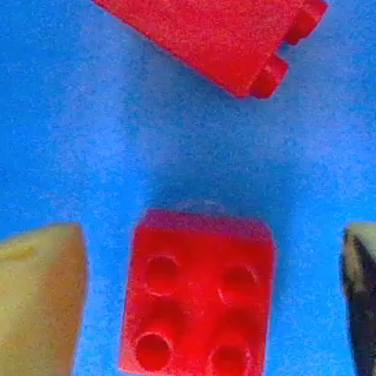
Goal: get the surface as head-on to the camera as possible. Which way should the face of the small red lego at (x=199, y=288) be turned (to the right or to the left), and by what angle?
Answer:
Turn it 2° right
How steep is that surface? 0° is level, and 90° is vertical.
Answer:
2°
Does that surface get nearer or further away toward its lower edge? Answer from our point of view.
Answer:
Further away
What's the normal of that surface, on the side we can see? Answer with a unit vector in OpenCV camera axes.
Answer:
x=-0.05, y=0.13, z=-0.99
